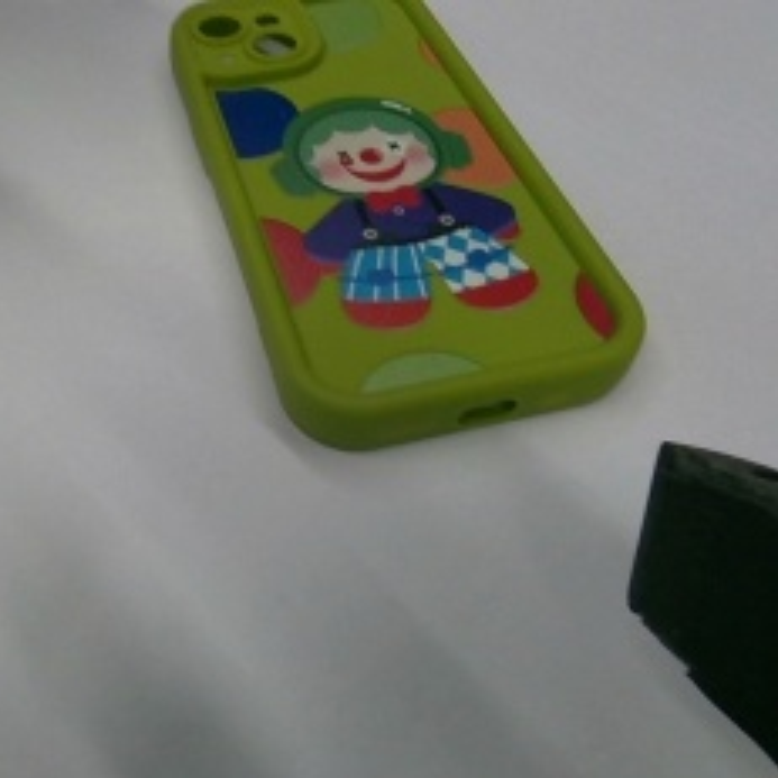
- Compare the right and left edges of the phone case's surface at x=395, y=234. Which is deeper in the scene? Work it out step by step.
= Normal (right, down, forward): (0.16, -0.55, -0.82)
Result: right
